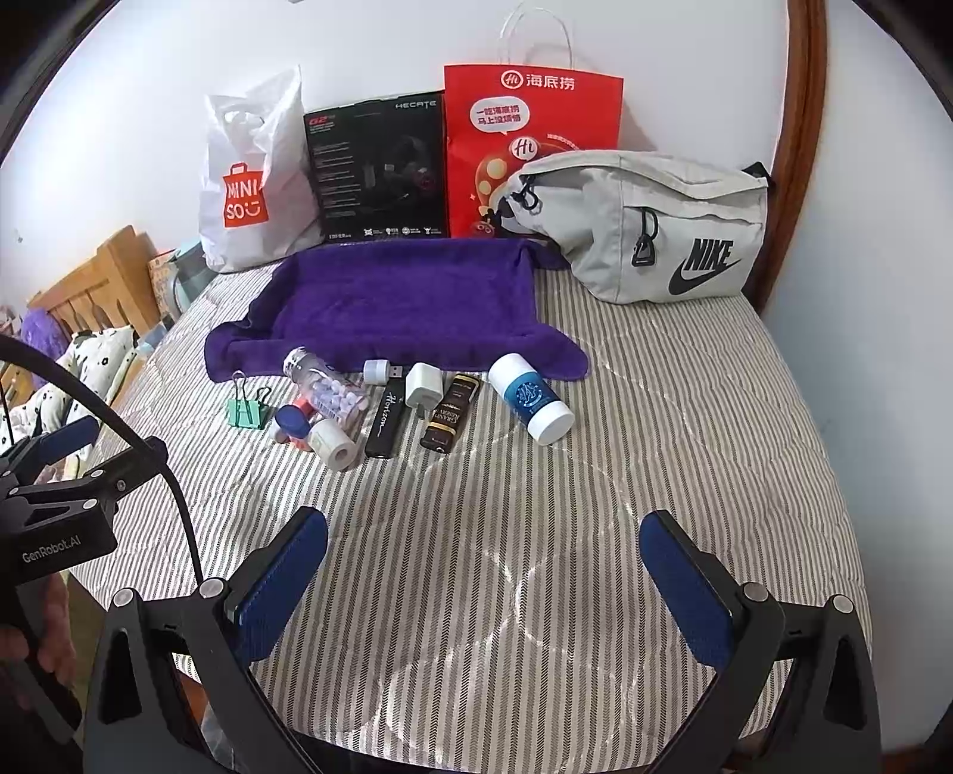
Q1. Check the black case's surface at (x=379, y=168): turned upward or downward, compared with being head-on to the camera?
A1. down

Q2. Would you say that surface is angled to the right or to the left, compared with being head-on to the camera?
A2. left

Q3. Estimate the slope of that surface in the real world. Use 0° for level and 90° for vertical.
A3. 89 degrees

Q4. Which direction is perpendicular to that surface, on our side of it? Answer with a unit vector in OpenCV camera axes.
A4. [-0.11, 0.73, -0.68]

